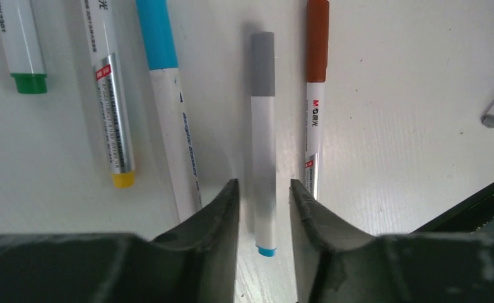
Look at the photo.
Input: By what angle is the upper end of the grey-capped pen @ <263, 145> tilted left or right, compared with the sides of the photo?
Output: left by 1°
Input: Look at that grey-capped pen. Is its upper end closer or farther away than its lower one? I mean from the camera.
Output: closer
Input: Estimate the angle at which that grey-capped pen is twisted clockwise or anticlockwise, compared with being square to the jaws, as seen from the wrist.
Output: anticlockwise by 1°
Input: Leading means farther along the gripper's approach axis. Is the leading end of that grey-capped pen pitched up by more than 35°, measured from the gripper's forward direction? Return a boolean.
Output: true
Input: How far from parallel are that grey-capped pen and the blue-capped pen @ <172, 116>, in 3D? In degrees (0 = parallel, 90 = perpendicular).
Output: 8°
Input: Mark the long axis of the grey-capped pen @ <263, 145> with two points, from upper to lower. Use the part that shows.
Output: <261, 31> and <266, 256>
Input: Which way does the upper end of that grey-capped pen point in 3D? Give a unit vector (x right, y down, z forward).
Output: (-0.03, -0.97, -0.22)
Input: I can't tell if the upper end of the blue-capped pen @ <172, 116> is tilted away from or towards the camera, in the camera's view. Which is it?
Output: towards
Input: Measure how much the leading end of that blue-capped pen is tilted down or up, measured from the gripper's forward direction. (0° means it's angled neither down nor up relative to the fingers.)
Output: up by 60°
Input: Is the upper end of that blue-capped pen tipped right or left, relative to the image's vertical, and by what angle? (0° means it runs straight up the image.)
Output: left by 10°
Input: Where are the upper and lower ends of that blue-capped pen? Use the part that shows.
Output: <152, 0> and <190, 219>
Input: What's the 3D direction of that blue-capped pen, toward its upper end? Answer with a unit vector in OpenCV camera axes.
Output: (-0.07, -0.93, -0.35)
